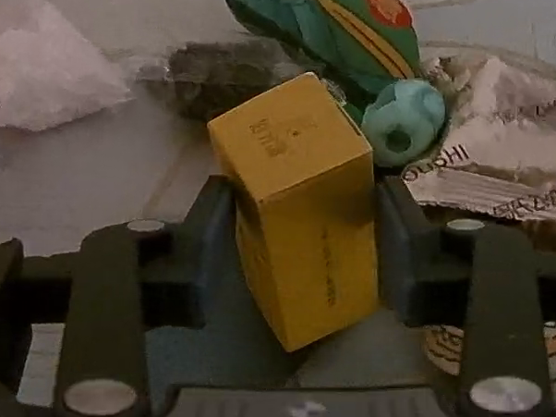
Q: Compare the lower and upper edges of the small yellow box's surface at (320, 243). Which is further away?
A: The lower edge
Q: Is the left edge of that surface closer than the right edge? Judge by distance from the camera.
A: Yes
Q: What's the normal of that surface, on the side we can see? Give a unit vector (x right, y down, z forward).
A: x=0.33, y=0.68, z=-0.65
